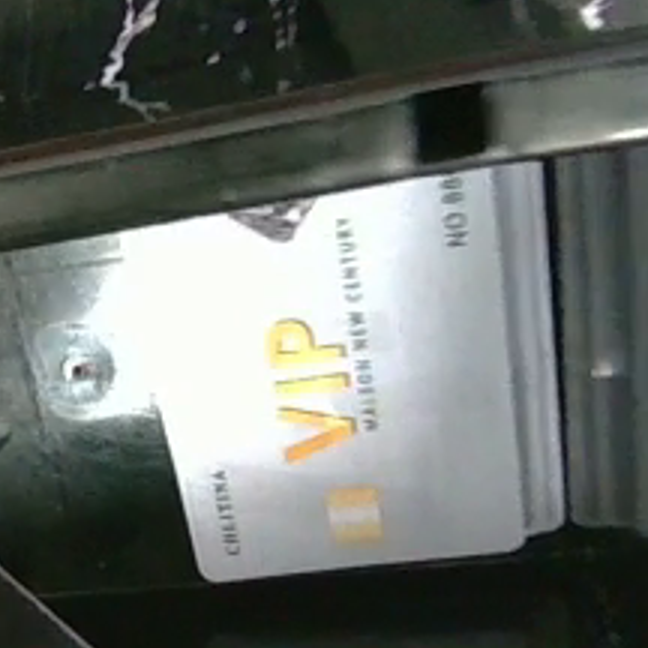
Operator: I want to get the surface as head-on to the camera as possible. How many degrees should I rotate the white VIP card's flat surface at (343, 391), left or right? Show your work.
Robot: Normal (right, down, forward): (0.06, 0.40, -0.92)
Result: turn it 4 degrees left
